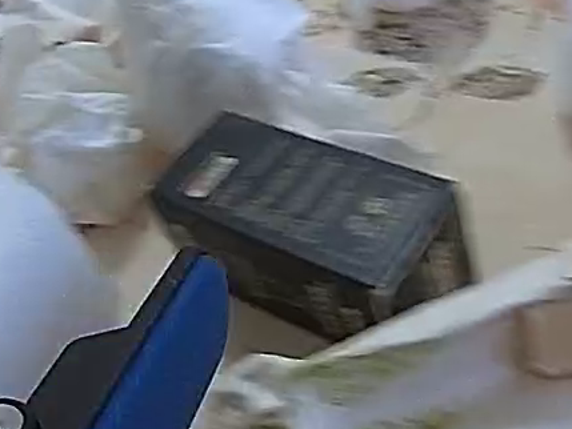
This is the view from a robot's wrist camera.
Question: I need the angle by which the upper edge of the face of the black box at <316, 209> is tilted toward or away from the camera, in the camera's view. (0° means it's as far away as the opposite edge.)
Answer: Away by 42 degrees

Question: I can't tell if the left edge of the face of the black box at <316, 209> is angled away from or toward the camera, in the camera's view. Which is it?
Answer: Away

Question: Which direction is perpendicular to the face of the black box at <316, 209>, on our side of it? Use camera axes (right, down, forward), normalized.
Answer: (-0.29, -0.65, -0.70)

